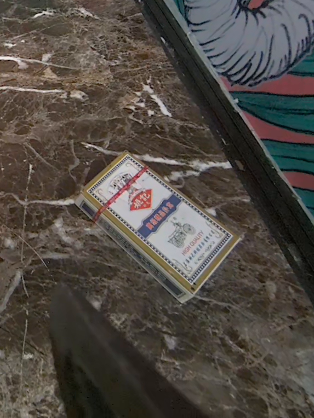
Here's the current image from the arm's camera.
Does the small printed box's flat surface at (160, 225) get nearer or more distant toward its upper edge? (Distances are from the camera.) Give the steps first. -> Normal (right, down, forward): (0.41, -0.42, -0.81)
Result: More distant.
